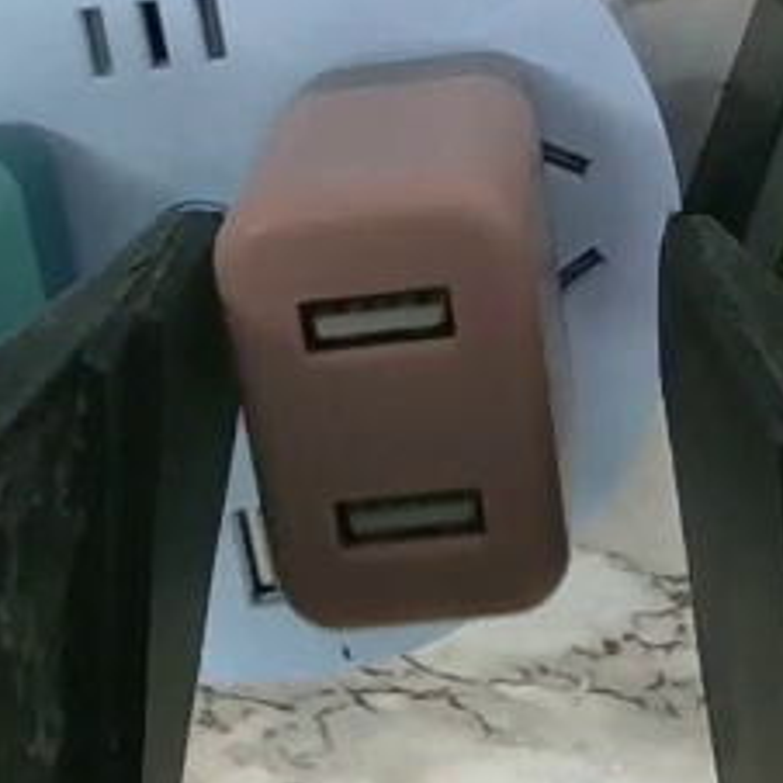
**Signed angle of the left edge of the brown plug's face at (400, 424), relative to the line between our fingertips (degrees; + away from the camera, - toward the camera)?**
0

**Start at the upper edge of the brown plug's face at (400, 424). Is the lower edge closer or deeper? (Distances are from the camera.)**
deeper

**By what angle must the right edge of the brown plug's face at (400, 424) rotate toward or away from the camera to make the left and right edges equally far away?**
turn it 5° away from the camera

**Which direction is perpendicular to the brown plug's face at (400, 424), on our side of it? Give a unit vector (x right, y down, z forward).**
(-0.08, 0.44, -0.90)

